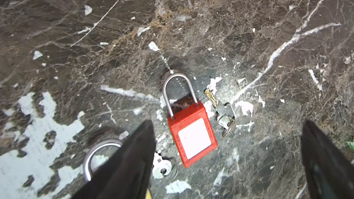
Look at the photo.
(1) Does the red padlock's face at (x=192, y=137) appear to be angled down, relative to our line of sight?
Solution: yes
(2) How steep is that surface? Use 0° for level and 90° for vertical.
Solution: 1°
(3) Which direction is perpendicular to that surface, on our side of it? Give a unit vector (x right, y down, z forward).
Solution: x=0.17, y=0.32, z=-0.93
